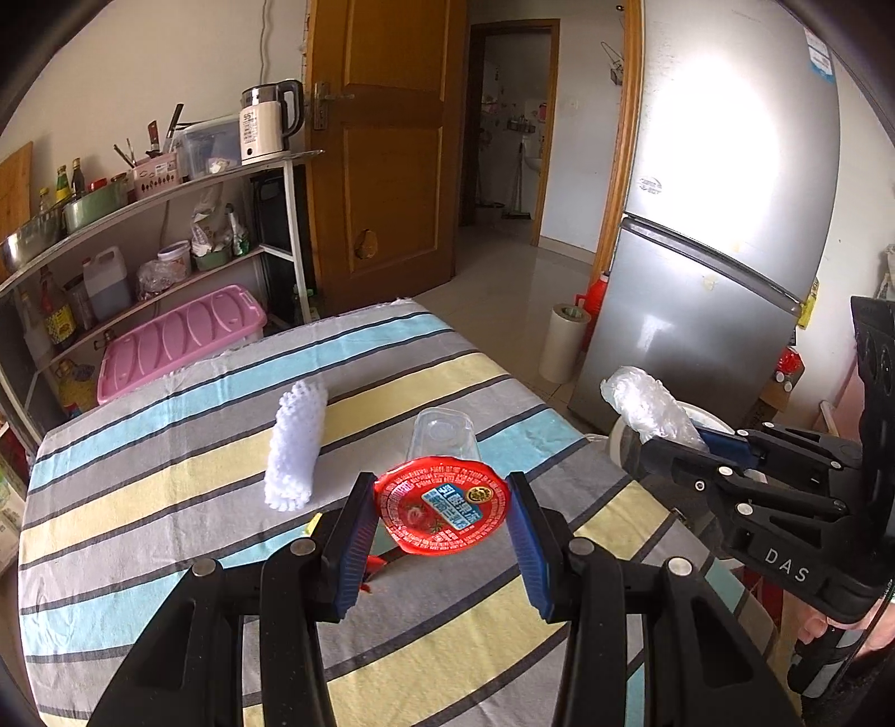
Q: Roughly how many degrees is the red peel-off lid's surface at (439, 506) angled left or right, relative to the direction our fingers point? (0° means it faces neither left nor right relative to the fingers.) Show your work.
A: Normal (right, down, forward): [0.03, 0.30, -0.95]
Fingers: [-0.02, -0.19, 0.98]
Result: 0 degrees
